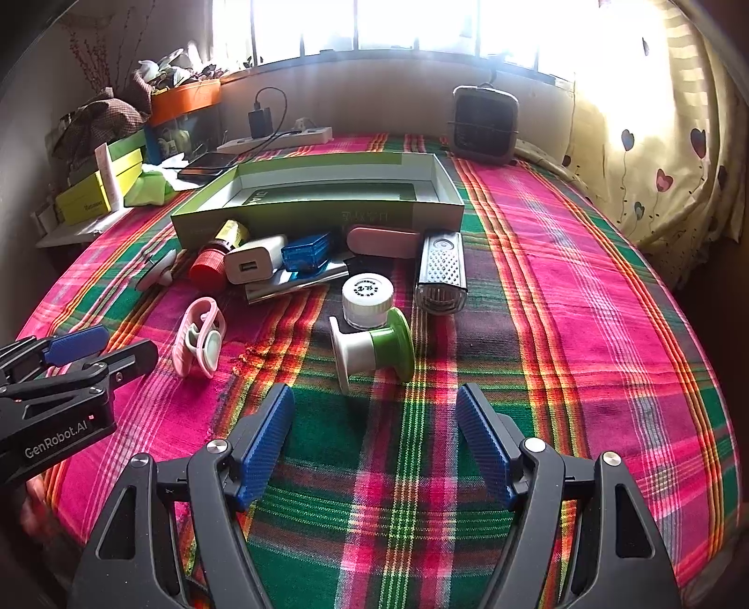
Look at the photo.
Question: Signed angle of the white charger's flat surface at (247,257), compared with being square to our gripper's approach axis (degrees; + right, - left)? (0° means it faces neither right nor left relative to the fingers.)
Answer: 0

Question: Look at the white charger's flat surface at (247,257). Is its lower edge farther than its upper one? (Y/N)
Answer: Y

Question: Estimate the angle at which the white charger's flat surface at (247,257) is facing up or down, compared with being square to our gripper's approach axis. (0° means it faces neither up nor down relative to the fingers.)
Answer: 12 deg down

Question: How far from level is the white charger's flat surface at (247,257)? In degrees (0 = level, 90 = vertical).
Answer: 71 deg

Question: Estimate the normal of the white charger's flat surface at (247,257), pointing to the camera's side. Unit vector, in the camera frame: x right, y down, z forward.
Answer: x=0.01, y=0.42, z=-0.91

